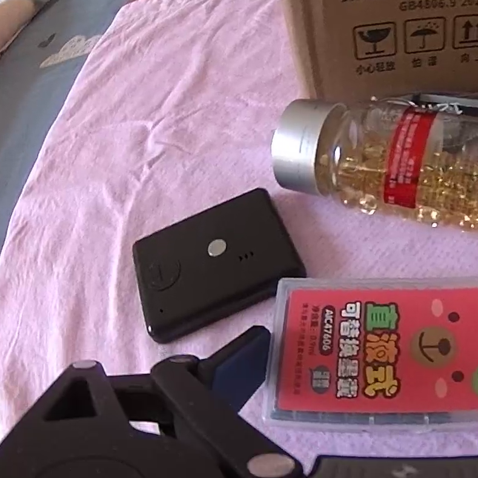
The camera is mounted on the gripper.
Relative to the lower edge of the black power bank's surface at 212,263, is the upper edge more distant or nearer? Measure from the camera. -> more distant
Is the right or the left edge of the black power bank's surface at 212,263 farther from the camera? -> the left edge
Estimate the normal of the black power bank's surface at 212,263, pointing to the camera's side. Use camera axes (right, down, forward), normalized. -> x=-0.28, y=-0.58, z=-0.76
